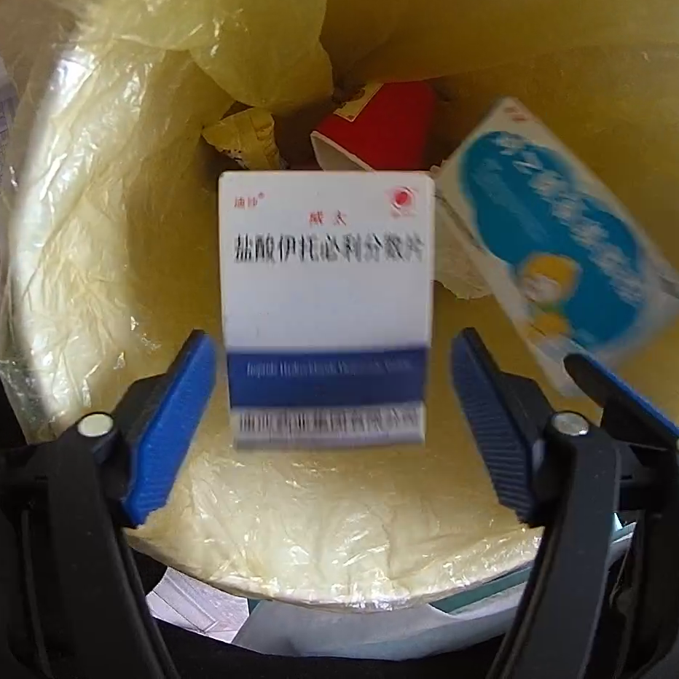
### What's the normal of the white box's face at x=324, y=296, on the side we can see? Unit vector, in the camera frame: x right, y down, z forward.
[0.11, 0.43, -0.90]

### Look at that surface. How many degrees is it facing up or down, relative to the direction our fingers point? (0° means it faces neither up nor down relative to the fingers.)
5° up

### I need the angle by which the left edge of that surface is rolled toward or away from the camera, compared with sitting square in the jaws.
5° toward

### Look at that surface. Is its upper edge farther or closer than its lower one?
Closer

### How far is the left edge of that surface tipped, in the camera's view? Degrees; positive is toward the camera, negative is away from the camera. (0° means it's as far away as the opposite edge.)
5

